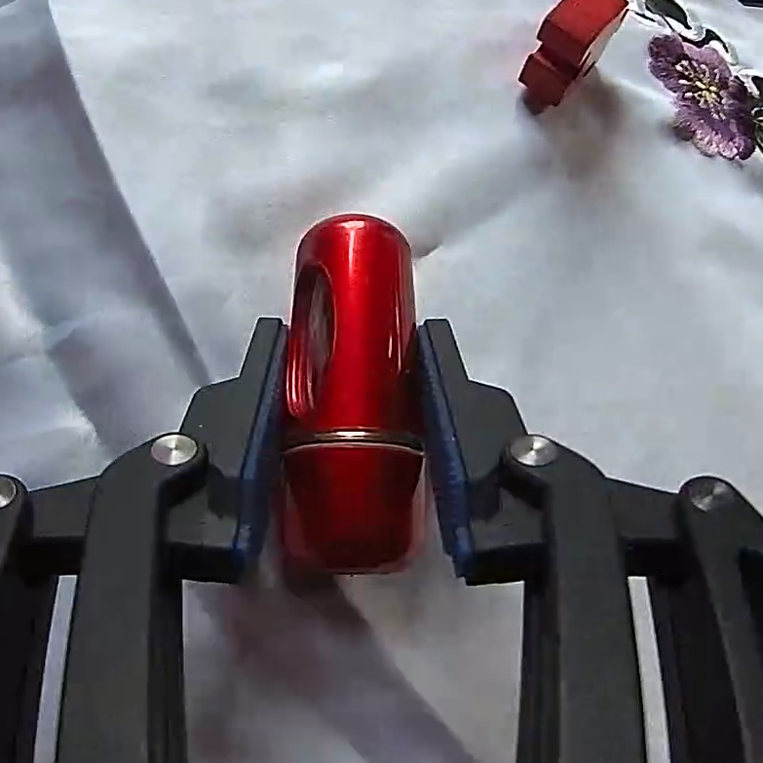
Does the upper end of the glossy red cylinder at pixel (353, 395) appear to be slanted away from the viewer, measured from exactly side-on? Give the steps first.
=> Ends: upper (345, 215); lower (361, 573)
Axis, lower to upper (right, down, forward): [-0.06, -0.93, 0.36]
Result: yes
